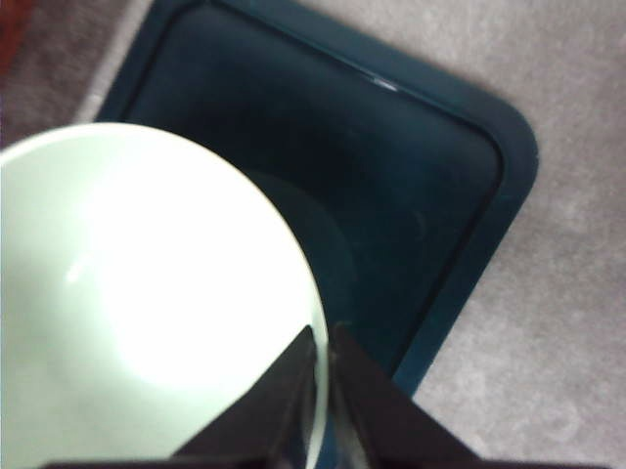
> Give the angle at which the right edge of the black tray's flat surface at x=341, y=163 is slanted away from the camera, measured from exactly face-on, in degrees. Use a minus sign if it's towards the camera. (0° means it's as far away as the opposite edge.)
-5
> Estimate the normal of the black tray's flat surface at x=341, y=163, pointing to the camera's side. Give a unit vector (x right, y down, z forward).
[-0.15, 0.01, -0.99]
